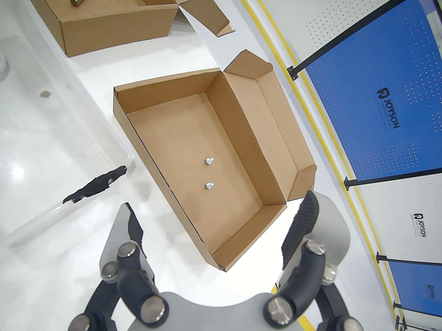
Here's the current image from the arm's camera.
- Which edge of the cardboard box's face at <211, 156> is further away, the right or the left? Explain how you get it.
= Normal (right, down, forward): (0.52, -0.22, -0.83)
Result: Right.
